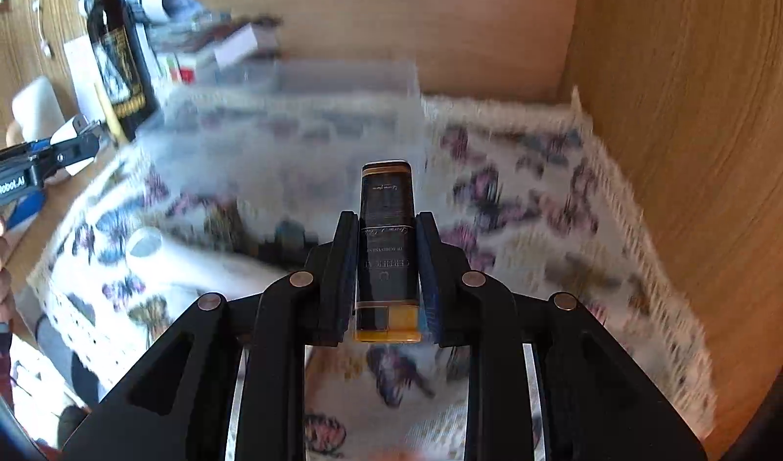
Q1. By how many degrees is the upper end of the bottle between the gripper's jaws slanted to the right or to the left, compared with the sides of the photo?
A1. 0 degrees

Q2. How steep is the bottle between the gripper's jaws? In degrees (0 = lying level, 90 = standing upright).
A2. 6 degrees

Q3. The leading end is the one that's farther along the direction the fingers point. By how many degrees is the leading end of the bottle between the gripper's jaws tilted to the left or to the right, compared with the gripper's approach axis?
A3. 0 degrees

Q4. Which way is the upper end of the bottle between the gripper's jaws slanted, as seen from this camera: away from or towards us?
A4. Away from us

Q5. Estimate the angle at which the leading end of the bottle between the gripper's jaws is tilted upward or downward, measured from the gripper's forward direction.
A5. 28 degrees upward

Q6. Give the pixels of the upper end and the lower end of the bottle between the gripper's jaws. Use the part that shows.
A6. (387, 160) and (387, 342)

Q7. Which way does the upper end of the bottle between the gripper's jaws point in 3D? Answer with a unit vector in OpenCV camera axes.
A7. (-0.01, -0.85, 0.53)

